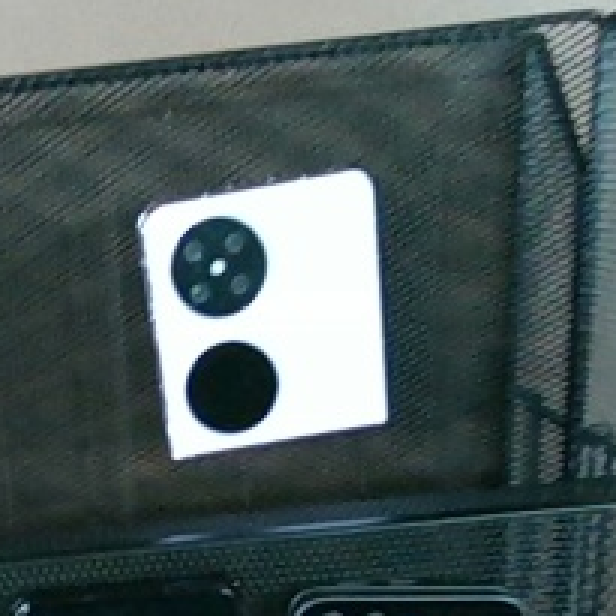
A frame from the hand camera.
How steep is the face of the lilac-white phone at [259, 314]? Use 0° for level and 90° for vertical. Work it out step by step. Normal (right, down, forward): [0.25, 0.11, -0.96]
Up: [0.23, 0.13, -0.97]
Result: 1°
